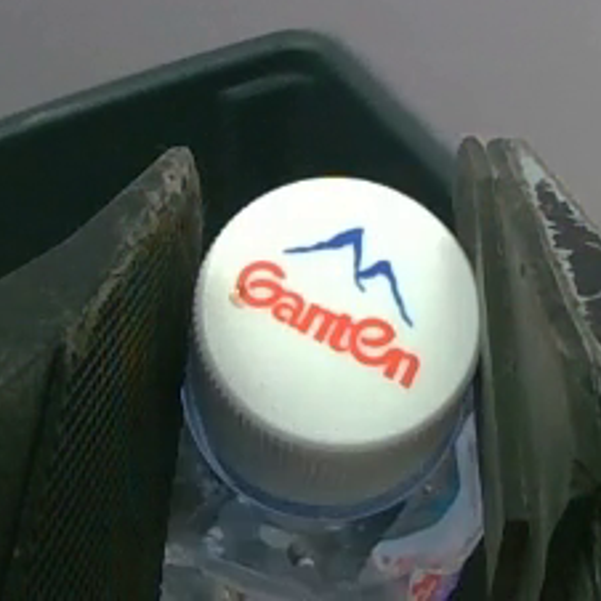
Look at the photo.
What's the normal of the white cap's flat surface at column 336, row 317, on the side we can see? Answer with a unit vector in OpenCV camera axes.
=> x=0.13, y=-0.39, z=-0.91
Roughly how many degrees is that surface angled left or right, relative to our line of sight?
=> right by 9 deg
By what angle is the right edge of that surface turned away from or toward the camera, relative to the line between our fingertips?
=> away from the camera by 11 deg
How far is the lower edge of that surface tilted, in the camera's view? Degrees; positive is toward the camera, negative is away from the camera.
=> 22
